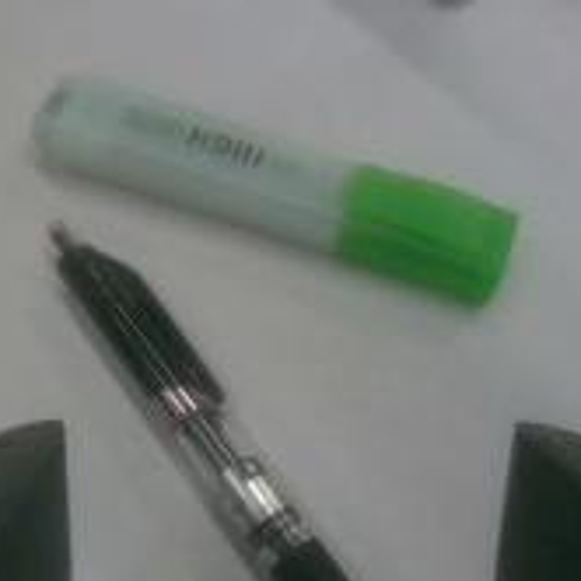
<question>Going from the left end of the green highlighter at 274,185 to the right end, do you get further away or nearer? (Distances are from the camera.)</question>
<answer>nearer</answer>
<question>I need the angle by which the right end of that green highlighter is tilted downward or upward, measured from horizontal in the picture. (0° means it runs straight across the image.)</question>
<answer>downward by 18 degrees</answer>
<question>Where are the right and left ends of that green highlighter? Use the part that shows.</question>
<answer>508,261 and 38,110</answer>
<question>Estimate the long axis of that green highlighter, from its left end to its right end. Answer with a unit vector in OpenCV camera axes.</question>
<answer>[0.94, 0.32, -0.10]</answer>
